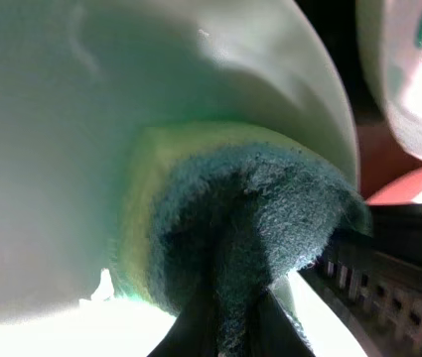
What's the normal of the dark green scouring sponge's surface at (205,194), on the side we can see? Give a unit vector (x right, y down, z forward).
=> (0.17, 0.30, -0.94)
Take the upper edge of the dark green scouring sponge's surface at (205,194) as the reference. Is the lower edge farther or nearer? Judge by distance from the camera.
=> Farther.
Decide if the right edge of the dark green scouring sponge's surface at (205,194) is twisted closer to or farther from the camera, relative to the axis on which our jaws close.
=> Farther from the camera.
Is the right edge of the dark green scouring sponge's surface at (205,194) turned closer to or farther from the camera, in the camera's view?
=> Farther from the camera.
